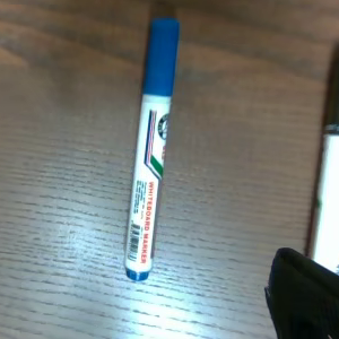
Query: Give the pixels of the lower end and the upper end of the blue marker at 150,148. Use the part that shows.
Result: 134,280 and 165,18
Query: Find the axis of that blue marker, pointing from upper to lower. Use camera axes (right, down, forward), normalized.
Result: [-0.13, 0.98, 0.17]
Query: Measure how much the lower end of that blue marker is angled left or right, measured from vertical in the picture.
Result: 7 degrees left.
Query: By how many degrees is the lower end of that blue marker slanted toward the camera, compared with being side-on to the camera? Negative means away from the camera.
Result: -8
